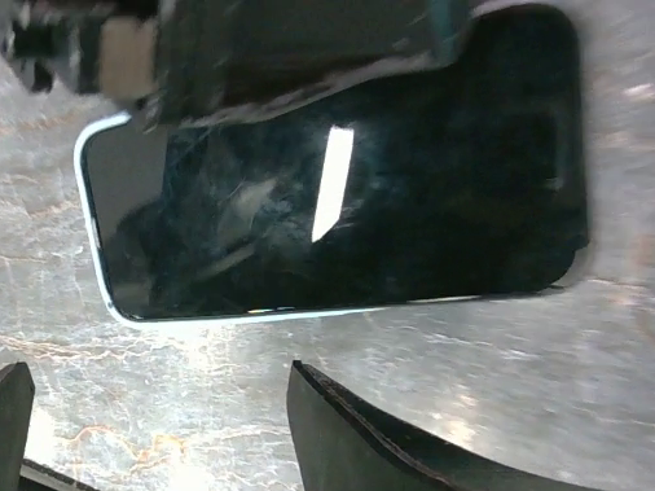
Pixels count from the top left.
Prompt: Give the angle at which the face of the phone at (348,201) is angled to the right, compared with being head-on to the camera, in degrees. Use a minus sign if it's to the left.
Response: -5

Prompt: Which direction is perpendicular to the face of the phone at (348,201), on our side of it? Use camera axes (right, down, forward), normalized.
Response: [-0.11, 0.19, -0.98]

